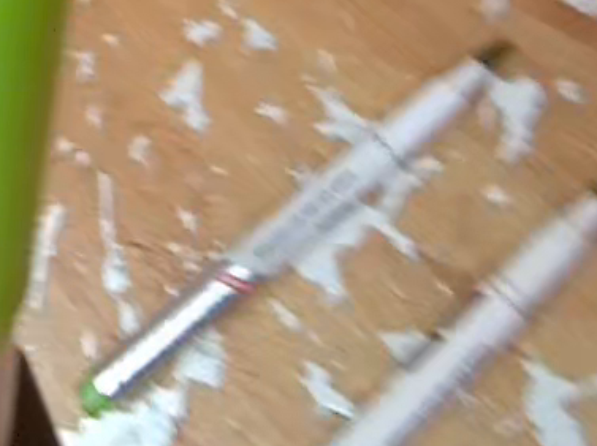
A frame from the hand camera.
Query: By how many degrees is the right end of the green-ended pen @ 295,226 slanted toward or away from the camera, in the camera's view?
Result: Toward the camera by 10°.
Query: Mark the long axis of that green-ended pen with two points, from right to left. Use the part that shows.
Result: 507,46 and 87,403
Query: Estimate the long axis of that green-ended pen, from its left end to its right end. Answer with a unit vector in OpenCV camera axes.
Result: [0.77, -0.62, -0.16]
